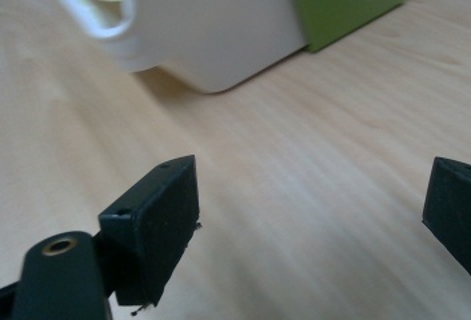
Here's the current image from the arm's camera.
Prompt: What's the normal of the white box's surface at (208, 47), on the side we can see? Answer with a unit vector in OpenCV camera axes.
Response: (0.46, 0.65, -0.61)

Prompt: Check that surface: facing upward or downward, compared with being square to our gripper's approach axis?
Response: down

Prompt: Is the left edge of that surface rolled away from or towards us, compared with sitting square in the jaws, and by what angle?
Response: towards by 33 degrees

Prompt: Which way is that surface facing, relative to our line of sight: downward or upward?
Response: down

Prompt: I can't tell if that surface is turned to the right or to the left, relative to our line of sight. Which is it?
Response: right

